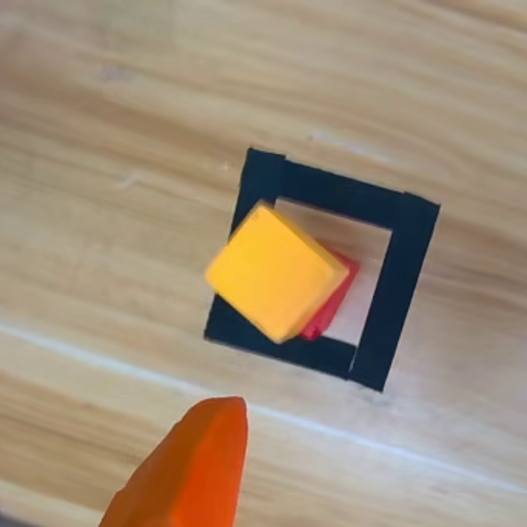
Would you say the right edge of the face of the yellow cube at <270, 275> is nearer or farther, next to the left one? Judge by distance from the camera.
nearer
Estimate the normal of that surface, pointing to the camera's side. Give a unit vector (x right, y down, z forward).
x=-0.28, y=0.00, z=-0.96
